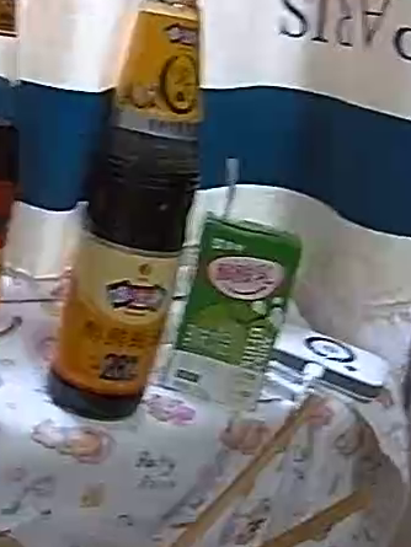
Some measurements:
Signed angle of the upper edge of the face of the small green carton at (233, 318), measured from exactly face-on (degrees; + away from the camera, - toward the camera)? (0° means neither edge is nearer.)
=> -17
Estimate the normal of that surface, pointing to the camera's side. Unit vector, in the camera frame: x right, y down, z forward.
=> (-0.02, 0.24, -0.97)
